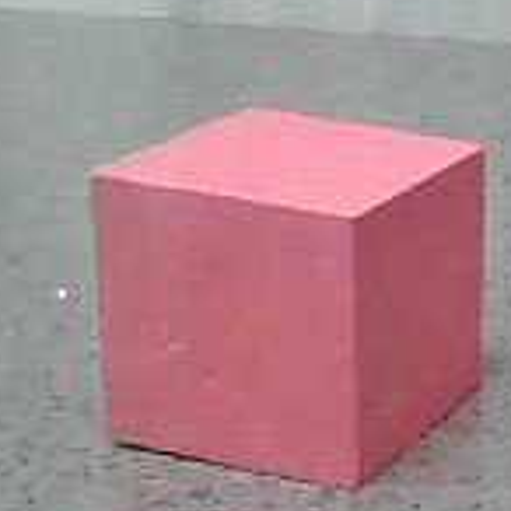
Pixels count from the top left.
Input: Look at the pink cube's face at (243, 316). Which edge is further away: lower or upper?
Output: Lower.
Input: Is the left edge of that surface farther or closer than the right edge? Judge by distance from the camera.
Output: Farther.
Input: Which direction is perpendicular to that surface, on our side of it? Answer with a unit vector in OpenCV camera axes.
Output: [-0.53, 0.31, -0.79]
